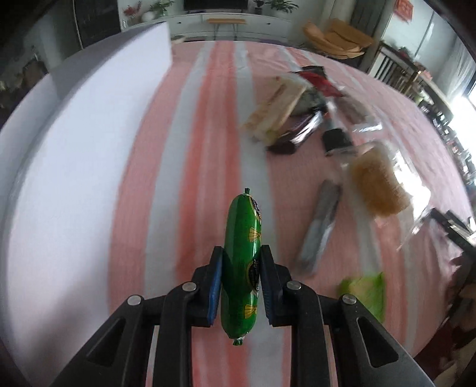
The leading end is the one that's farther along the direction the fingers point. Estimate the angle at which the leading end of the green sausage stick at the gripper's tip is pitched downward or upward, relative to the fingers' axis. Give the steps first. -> Ends: upper (243, 188); lower (236, 345)
Axis, lower to upper (right, down, forward): [0.05, -0.87, 0.49]
Fingers: [0.00, -0.20, 0.98]
Result: Up by 49°
